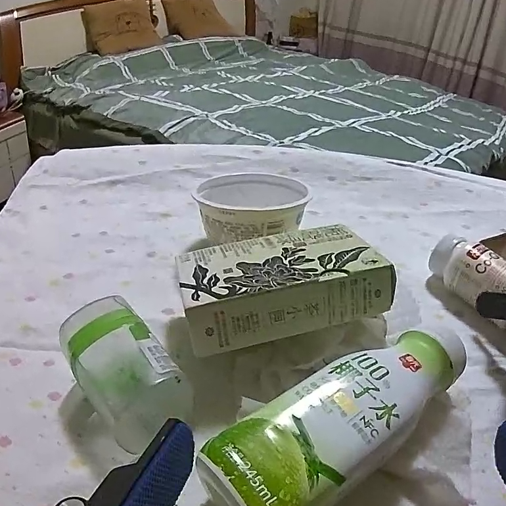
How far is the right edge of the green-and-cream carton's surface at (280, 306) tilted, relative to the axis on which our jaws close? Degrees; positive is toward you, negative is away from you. -24
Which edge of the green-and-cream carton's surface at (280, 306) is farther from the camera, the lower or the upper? lower
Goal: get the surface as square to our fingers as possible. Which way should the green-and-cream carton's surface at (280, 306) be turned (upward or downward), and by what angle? turn it up by 10°
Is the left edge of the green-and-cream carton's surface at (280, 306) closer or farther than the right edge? closer
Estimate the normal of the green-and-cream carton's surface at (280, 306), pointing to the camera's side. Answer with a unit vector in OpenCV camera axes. x=0.23, y=0.26, z=-0.94
